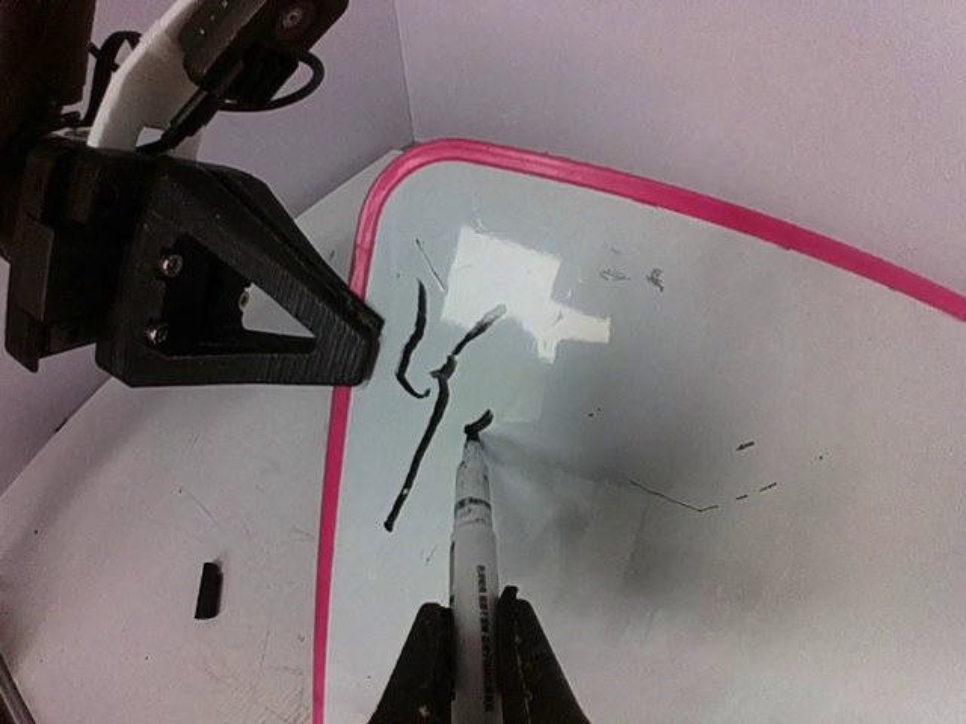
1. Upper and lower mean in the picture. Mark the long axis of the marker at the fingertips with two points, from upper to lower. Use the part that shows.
(473, 438) and (475, 723)
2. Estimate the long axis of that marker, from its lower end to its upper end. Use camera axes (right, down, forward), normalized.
(-0.02, -0.46, 0.89)
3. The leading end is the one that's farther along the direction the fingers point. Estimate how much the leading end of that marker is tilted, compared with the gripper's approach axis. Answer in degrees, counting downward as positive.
-1
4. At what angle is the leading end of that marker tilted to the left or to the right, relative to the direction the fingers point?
0°.
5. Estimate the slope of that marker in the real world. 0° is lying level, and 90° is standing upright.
25°.
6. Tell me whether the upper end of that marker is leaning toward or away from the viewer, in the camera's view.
Away from the viewer.
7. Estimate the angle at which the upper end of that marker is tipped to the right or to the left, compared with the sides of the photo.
0°.
